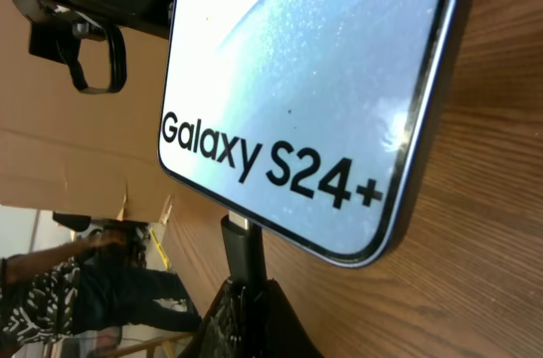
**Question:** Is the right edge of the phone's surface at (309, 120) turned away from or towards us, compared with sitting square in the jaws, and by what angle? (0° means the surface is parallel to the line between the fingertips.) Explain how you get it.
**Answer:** Normal (right, down, forward): (-0.67, 0.00, -0.75)
Line between the fingertips: (1.00, 0.01, 0.03)
Result: 44° towards us.

